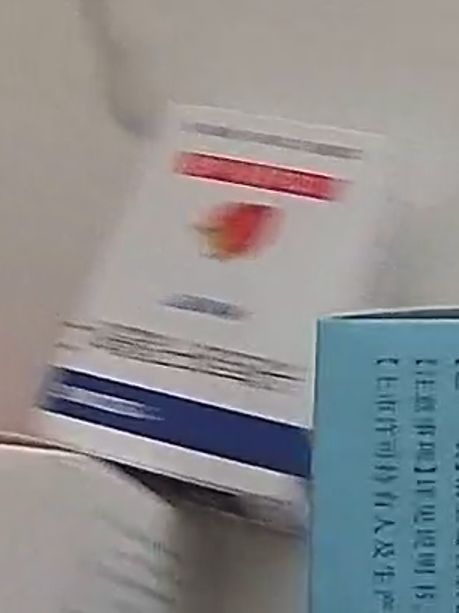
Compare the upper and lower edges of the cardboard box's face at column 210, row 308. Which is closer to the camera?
Lower
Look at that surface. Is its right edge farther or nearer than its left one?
Nearer
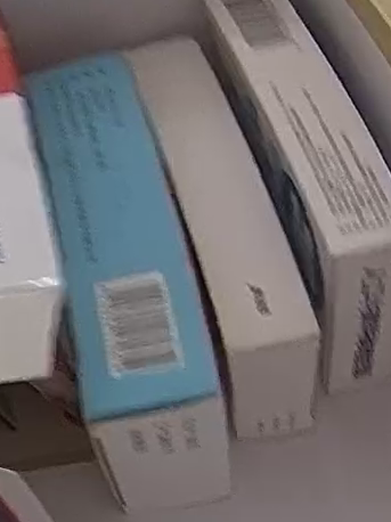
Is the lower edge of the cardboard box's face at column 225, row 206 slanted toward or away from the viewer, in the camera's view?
Toward
